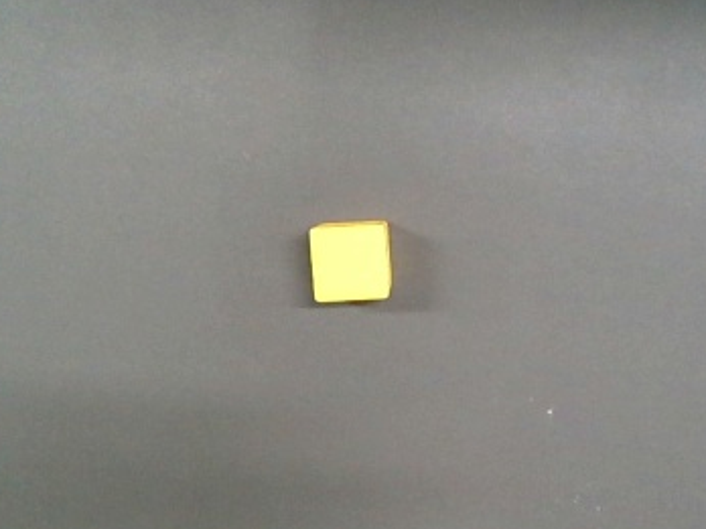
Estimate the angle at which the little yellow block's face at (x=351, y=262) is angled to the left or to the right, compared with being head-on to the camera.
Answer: To the left by 1°.
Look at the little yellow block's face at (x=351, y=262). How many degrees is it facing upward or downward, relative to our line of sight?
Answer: Downward by 5°.
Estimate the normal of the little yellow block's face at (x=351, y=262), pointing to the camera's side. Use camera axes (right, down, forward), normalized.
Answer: (-0.02, 0.08, -1.00)
